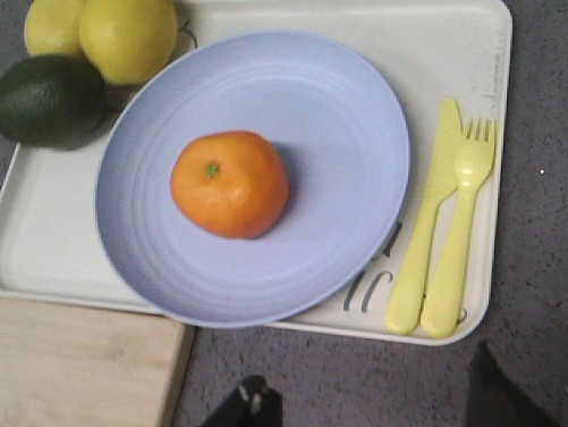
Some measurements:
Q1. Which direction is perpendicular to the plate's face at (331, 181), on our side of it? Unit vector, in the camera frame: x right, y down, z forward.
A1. (-0.30, -0.37, -0.88)

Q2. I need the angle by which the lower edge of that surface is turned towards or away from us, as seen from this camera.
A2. towards by 26 degrees

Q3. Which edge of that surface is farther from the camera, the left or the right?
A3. left

